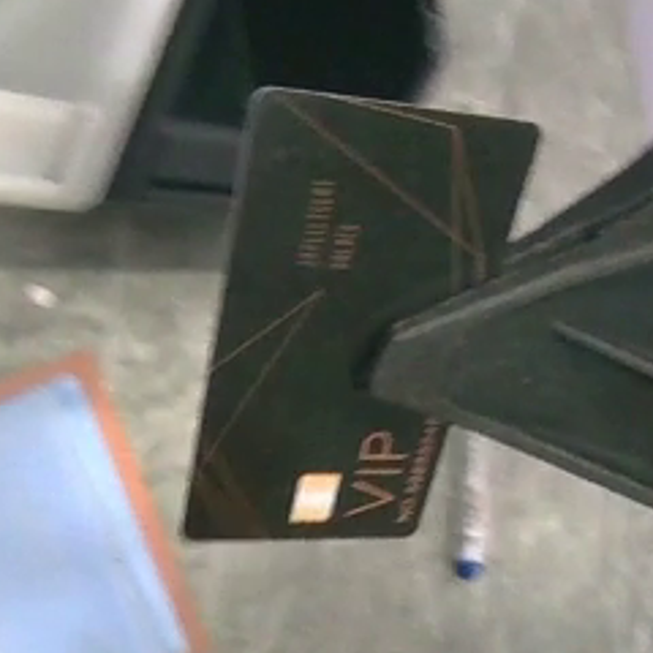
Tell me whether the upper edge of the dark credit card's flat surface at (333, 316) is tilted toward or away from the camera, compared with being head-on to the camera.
toward the camera

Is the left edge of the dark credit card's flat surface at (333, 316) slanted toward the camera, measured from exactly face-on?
yes

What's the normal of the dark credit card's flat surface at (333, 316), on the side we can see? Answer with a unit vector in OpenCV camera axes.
x=0.33, y=0.35, z=-0.87

